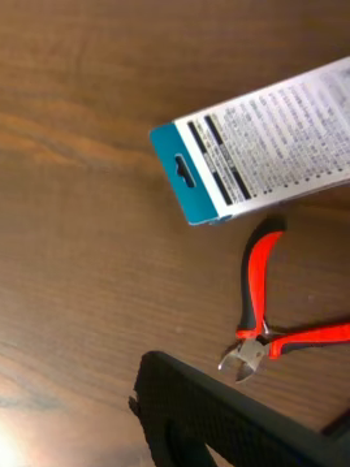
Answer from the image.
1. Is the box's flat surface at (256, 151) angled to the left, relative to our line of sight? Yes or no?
No.
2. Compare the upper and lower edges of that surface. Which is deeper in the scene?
Upper.
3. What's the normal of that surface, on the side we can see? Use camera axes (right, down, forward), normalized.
(0.19, -0.18, -0.97)
